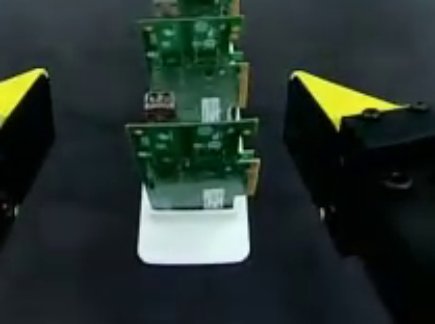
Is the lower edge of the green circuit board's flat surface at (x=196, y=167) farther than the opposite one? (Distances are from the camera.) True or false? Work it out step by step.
Normal (right, down, forward): (0.07, 0.87, -0.48)
Result: True.
